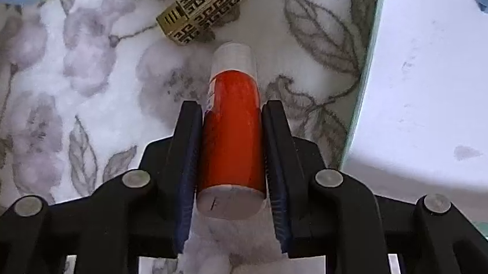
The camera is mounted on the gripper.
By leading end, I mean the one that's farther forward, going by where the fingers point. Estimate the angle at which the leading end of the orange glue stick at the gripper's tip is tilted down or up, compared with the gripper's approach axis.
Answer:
17° up
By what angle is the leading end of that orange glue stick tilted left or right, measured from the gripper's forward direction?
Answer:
3° right
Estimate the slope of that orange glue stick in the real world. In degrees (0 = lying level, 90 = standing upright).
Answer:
37°
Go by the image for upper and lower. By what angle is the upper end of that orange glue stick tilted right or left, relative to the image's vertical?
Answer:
2° right
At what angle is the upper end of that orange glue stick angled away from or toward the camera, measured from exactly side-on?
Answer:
43° away from the camera
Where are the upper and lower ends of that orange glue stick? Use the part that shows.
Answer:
x=236, y=42 and x=230, y=219
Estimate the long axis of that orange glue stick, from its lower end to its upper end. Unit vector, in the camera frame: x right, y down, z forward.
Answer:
x=0.01, y=-0.78, z=0.63
